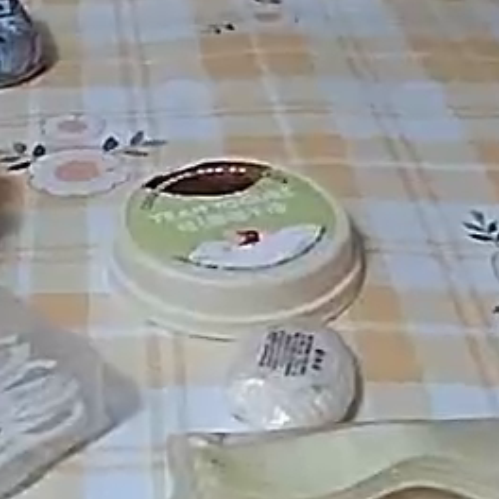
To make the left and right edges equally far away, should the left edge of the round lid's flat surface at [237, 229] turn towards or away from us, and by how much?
0°

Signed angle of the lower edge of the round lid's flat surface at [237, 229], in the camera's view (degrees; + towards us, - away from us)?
56

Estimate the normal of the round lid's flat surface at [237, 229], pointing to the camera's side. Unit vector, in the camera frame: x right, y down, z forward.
x=0.01, y=-0.82, z=-0.57

